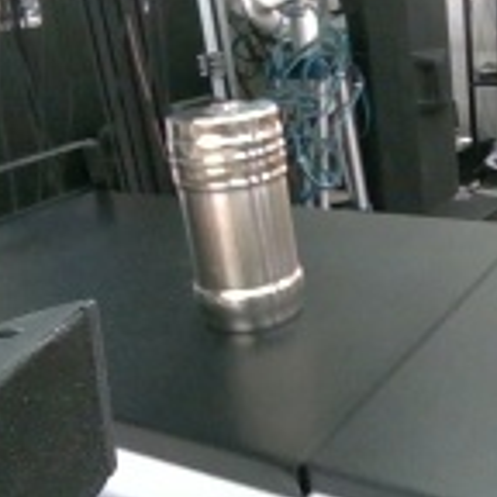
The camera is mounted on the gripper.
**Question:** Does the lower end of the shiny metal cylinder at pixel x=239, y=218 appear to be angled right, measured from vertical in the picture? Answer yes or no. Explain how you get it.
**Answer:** Ends: lower x=259, y=329; upper x=219, y=102
Result: yes

